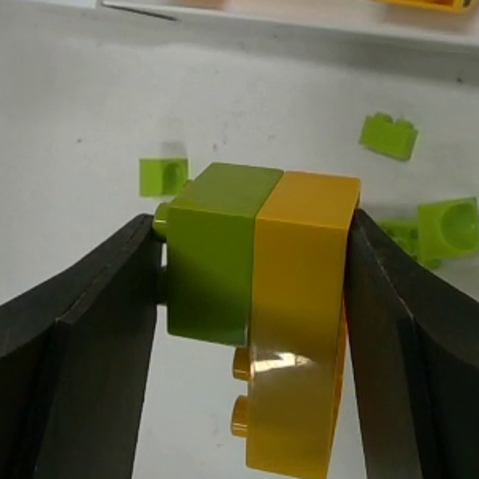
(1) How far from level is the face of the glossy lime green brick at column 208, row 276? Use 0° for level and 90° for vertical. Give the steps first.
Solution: Normal (right, down, forward): [-0.27, 0.40, -0.88]
Up: [-0.66, 0.12, -0.74]
Result: 29 degrees
